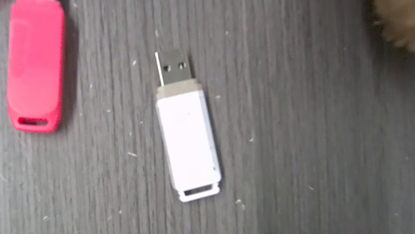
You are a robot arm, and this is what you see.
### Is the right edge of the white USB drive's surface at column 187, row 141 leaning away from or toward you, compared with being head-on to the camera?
away

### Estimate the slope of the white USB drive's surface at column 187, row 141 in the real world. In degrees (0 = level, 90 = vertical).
4 deg

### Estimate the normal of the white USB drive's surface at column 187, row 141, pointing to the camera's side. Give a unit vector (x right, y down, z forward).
x=0.26, y=-0.14, z=-0.96

